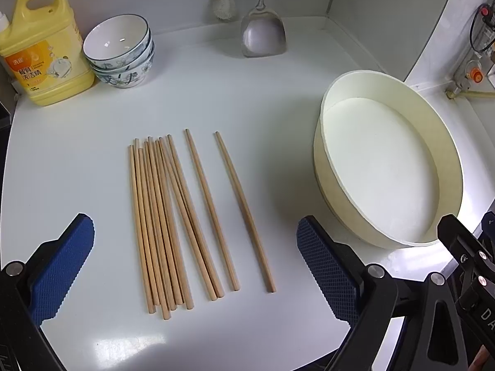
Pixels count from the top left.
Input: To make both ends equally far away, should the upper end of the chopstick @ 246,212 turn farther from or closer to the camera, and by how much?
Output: Turn it closer to the camera by 15 degrees.
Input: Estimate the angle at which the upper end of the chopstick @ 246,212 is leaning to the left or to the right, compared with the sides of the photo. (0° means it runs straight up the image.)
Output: To the left by 19 degrees.
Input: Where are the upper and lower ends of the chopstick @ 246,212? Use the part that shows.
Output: 216,131 and 273,292
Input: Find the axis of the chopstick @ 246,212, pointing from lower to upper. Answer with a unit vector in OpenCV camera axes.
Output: [-0.34, -0.88, 0.32]
